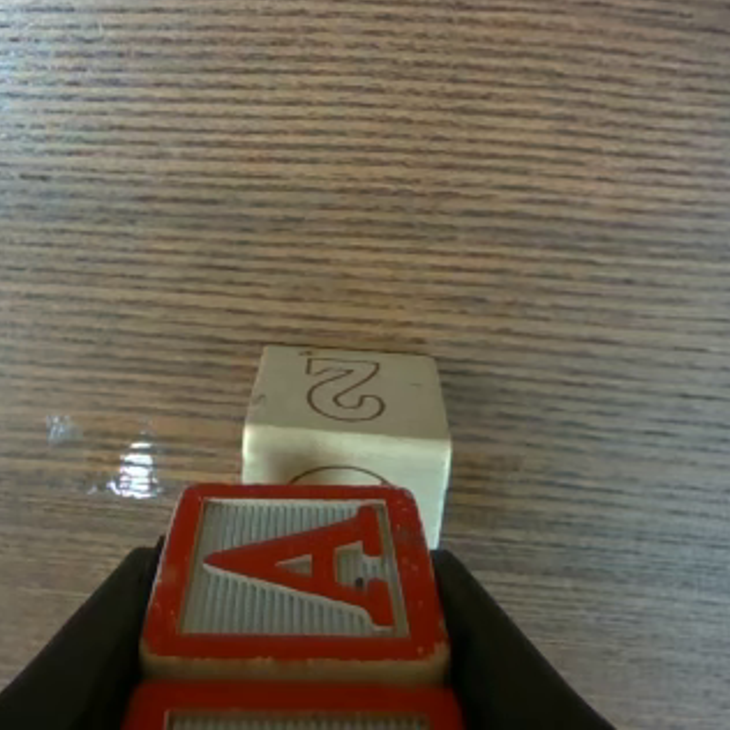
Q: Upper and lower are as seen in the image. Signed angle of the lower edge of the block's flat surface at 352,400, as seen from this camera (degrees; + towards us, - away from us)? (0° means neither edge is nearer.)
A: 59
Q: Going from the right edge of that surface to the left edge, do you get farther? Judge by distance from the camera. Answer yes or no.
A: no
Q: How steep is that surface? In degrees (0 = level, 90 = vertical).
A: 88°
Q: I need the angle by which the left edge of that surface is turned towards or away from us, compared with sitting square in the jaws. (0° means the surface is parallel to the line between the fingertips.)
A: 3° towards us
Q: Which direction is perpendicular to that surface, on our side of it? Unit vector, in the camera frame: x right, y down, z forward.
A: [0.09, -0.88, -0.47]
